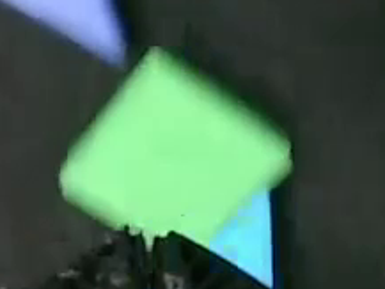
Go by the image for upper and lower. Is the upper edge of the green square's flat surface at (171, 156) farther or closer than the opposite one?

closer

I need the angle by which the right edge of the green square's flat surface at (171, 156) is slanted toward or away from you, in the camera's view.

4 degrees toward

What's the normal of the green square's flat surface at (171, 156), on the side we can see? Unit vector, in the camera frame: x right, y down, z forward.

(-0.05, 0.39, -0.92)

